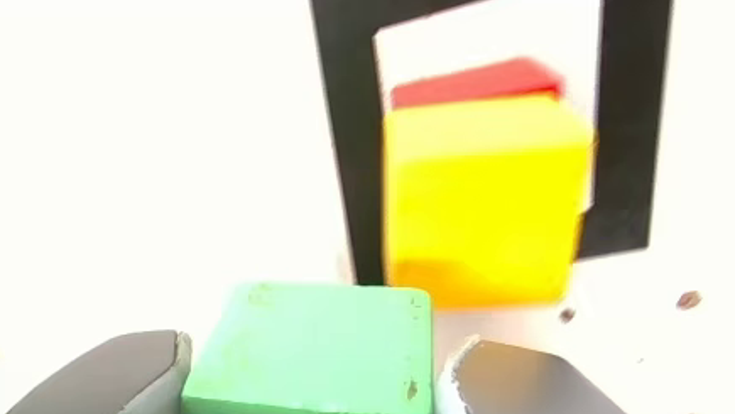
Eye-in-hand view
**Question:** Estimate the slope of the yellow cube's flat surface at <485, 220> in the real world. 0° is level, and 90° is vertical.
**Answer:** 2 degrees

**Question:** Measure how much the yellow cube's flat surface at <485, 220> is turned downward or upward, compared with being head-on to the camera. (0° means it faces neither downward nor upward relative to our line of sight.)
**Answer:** 20 degrees down

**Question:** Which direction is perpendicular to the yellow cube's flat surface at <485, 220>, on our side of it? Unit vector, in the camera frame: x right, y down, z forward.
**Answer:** (0.01, 0.31, -0.95)

